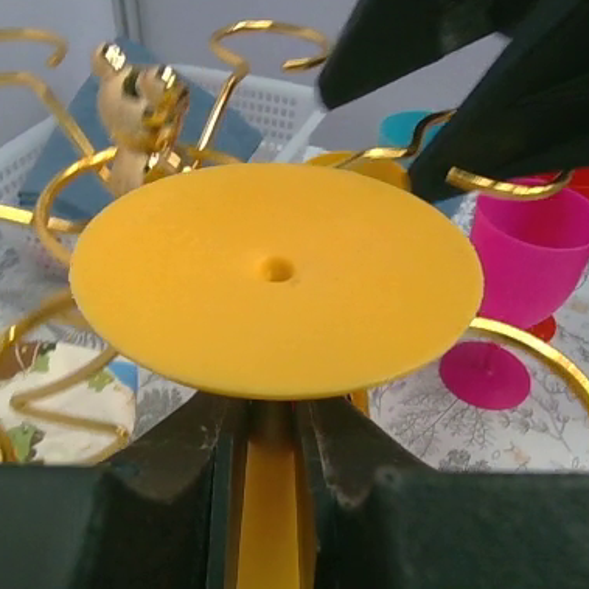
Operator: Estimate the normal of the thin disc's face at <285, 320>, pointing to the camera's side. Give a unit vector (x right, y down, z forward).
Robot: (0.06, -0.80, -0.59)
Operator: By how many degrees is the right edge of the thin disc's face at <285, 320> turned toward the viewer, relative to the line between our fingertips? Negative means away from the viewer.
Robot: -2
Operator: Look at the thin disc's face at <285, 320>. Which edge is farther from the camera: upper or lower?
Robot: upper
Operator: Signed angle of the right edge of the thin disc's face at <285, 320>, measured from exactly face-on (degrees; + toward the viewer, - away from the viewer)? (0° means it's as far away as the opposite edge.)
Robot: -5
